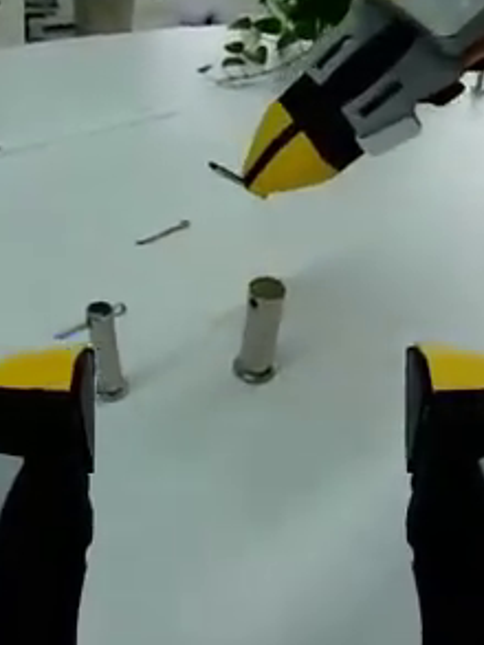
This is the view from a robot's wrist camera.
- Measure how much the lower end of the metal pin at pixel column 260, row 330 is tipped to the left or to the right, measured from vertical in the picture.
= Left by 10 degrees.
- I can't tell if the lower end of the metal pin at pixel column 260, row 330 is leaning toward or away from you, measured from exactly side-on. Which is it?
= Away.
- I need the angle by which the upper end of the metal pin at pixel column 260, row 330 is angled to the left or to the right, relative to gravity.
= 0 degrees.
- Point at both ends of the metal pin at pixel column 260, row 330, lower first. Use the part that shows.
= column 251, row 384 and column 270, row 277
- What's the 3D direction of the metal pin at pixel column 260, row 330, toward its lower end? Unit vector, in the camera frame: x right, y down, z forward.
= [-0.09, 0.71, 0.70]
